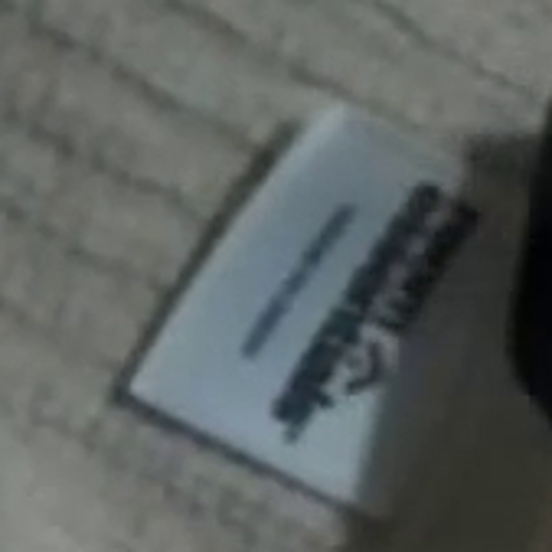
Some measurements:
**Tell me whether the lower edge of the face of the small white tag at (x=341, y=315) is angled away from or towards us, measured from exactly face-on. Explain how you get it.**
Normal (right, down, forward): x=0.32, y=0.29, z=-0.90
Result: Away.

